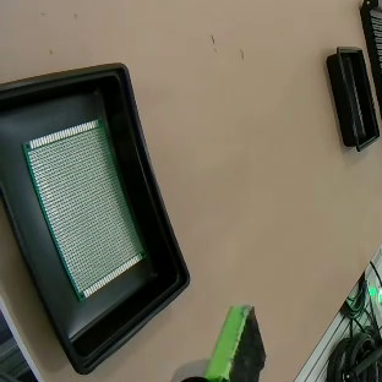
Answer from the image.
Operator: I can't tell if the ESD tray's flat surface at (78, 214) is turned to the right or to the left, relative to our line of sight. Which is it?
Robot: Right
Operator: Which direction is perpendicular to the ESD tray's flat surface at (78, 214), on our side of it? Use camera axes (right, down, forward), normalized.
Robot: (0.74, -0.11, -0.67)
